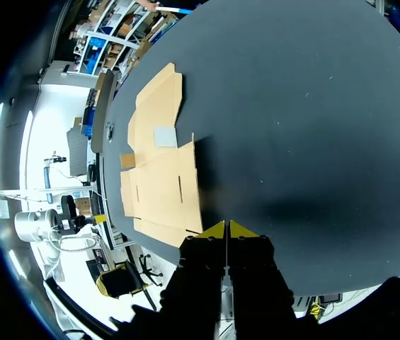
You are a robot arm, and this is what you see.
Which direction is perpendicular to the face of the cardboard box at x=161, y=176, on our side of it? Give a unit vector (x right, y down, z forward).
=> [-0.68, 0.01, -0.73]
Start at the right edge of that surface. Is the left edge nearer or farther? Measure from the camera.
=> Farther
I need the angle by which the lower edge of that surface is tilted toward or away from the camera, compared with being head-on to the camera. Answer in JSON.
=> {"direction": "away", "degrees": 4}
